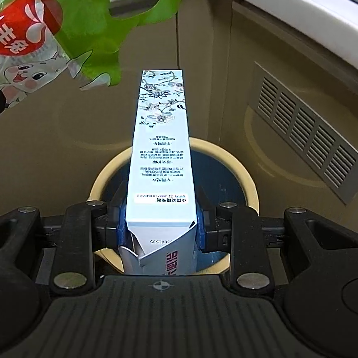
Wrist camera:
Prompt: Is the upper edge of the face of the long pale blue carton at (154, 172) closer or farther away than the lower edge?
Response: Farther away.

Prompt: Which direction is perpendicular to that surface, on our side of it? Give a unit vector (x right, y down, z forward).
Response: (-0.01, -0.69, -0.72)

